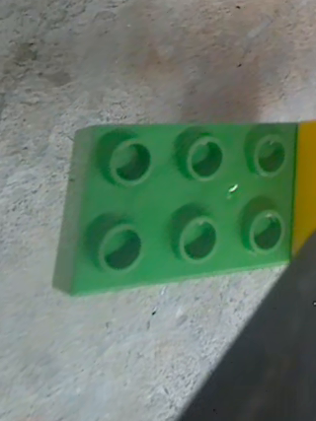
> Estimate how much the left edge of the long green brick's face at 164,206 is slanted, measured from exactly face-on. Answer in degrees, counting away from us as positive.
-16
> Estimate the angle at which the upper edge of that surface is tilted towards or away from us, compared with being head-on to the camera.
Towards us by 4°
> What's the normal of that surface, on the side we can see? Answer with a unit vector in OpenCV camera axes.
x=0.27, y=0.08, z=-0.96
